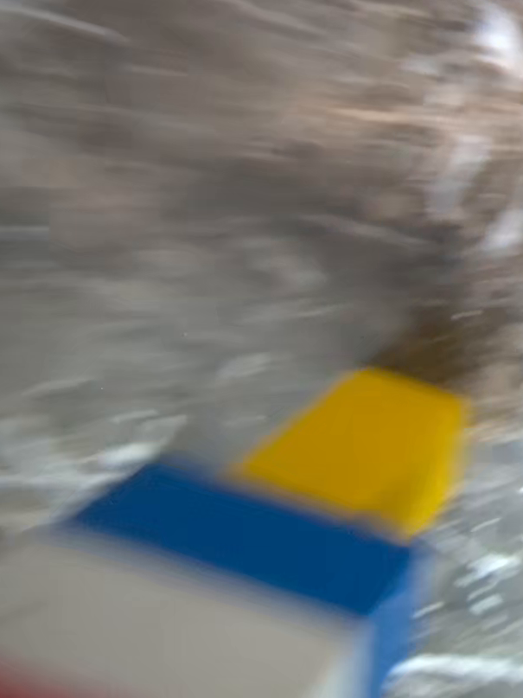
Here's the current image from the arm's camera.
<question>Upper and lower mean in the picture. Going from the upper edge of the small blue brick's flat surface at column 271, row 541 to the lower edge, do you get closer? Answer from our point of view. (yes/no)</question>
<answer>Yes</answer>
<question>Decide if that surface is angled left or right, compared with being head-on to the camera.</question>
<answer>Left</answer>
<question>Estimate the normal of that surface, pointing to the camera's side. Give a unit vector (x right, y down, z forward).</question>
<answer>(-0.08, -0.82, -0.56)</answer>
